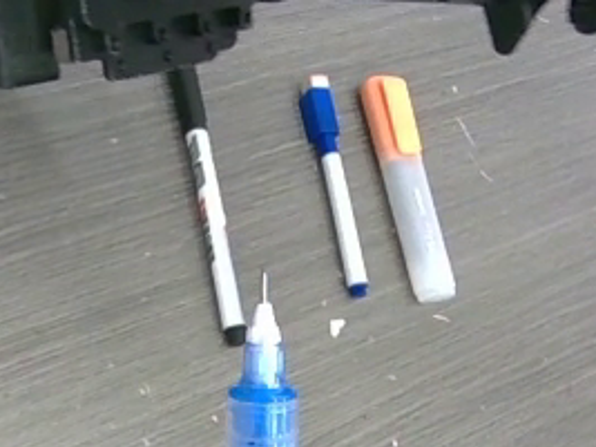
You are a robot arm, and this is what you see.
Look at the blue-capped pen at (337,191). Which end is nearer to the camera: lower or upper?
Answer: Lower.
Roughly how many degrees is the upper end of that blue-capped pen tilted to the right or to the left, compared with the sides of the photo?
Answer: 13 degrees left.
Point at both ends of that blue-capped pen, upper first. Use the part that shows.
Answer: (311,77) and (361,296)
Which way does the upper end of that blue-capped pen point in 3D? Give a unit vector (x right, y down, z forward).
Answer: (-0.23, -0.91, 0.34)
